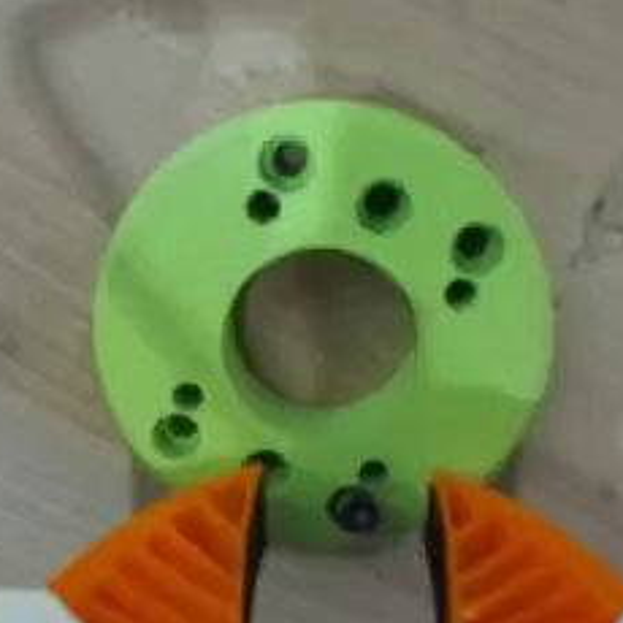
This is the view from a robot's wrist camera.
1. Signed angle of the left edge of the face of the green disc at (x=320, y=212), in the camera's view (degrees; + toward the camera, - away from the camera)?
-2
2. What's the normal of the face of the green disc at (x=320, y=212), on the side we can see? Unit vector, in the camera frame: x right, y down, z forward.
(-0.04, 0.23, -0.97)
